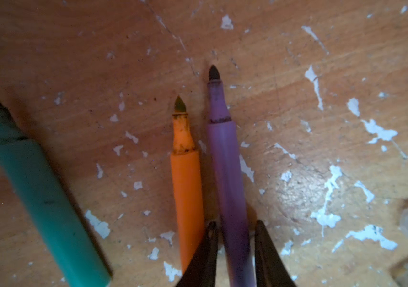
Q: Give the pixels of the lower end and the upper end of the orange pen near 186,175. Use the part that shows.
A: 194,270 and 179,96
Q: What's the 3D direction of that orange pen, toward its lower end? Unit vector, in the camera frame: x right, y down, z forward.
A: x=0.08, y=0.99, z=0.11
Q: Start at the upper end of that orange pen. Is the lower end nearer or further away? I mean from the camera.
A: Further away
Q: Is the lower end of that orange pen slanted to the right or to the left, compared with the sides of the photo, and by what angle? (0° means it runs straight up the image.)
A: To the right by 5 degrees
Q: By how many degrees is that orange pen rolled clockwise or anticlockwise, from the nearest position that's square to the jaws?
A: Anticlockwise by 4 degrees
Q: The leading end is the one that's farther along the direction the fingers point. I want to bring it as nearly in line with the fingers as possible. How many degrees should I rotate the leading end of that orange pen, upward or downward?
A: Turn it downward by 69 degrees
